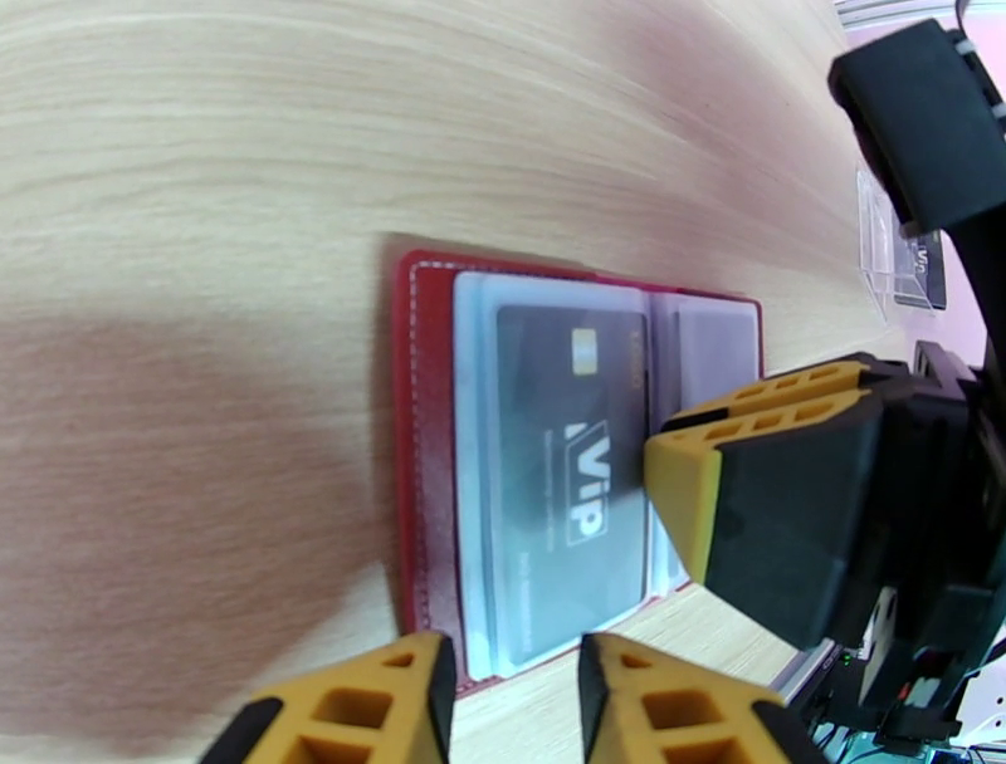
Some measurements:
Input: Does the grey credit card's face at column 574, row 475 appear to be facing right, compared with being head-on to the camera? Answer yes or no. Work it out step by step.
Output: Normal (right, down, forward): (0.59, 0.02, -0.80)
Result: yes
